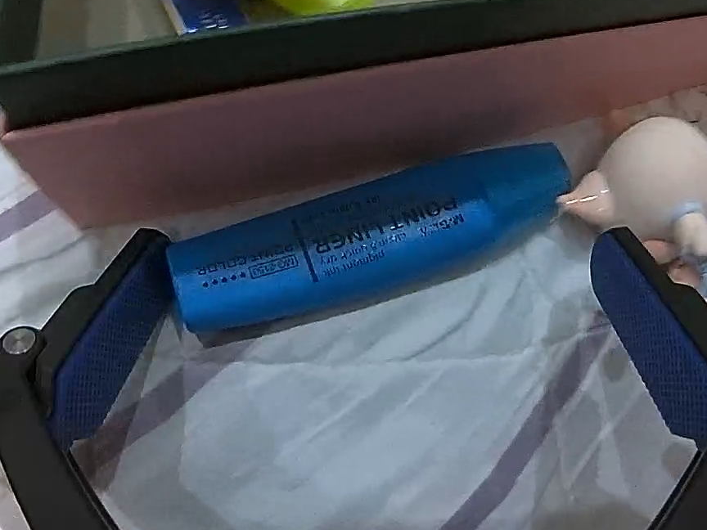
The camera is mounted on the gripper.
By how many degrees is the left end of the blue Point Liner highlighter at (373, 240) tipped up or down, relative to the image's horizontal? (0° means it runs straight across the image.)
down by 18°
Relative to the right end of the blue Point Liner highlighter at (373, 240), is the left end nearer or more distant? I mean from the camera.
nearer
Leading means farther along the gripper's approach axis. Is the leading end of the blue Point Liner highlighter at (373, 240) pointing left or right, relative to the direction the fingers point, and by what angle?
right by 68°
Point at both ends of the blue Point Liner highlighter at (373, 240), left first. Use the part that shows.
(174, 296) and (567, 167)
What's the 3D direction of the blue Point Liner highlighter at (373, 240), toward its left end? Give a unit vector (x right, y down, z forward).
[-0.93, 0.32, -0.18]
